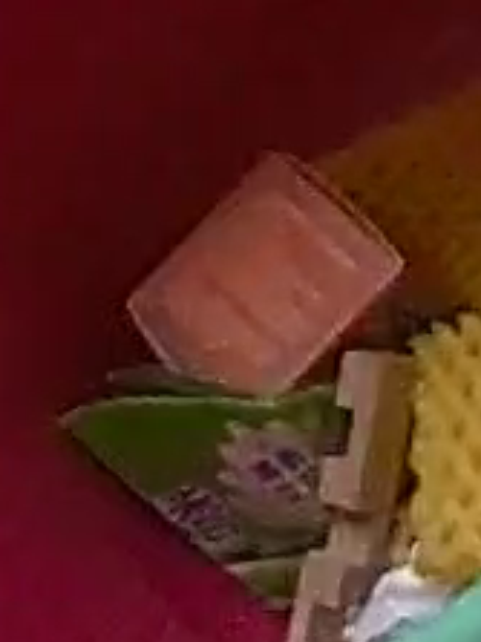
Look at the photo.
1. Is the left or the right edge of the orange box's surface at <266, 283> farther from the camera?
The left edge
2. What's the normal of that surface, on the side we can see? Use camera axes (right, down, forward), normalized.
[-0.35, -0.27, -0.90]
